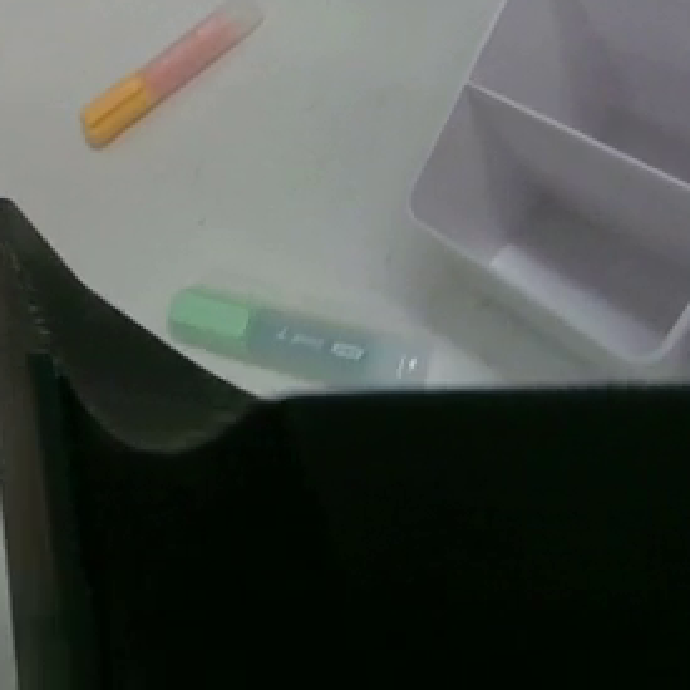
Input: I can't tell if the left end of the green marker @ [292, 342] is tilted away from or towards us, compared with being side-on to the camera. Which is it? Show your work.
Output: Ends: left [170, 311]; right [426, 376]
Axis, right to left (right, down, forward): x=-0.89, y=-0.19, z=0.41
Result: Away.
